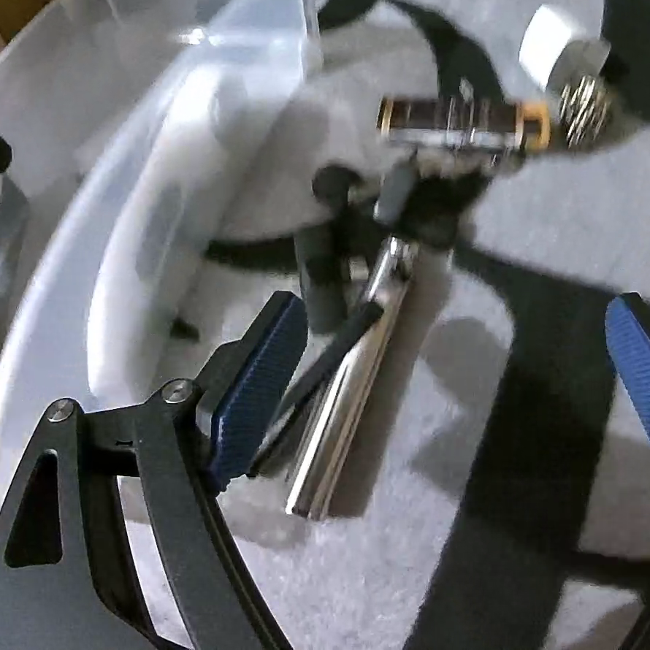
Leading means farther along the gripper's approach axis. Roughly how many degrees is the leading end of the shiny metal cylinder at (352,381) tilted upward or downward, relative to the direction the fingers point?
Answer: up by 36°
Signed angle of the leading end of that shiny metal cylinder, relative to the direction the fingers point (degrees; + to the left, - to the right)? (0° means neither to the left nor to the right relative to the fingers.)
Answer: -20
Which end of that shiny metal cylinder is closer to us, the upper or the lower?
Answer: lower
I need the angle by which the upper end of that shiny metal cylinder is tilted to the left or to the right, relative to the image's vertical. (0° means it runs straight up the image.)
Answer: right by 22°
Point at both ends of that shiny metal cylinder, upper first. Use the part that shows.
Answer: (410,242) and (297,517)
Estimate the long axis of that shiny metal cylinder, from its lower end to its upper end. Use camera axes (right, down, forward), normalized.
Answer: x=0.42, y=-0.87, z=0.26
